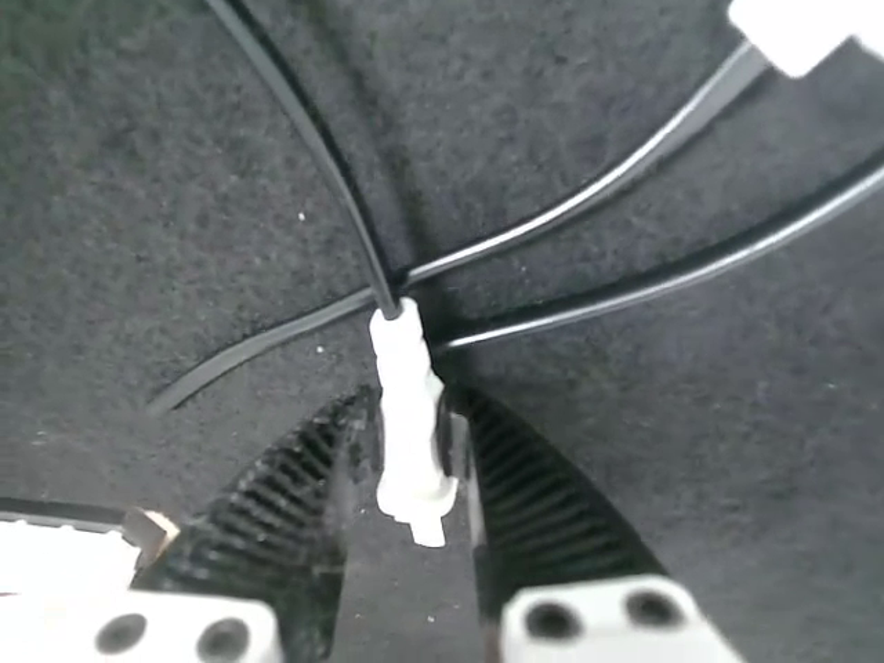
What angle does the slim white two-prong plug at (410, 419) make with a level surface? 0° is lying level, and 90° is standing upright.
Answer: 12 deg
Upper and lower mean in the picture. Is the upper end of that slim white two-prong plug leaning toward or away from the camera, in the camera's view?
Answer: toward
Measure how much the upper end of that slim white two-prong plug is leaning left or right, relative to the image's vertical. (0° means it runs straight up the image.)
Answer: left by 7 deg
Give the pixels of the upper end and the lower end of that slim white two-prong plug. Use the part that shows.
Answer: (396, 298) and (424, 548)
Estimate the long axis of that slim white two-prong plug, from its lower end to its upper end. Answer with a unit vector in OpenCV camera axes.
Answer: [-0.08, -0.91, -0.40]
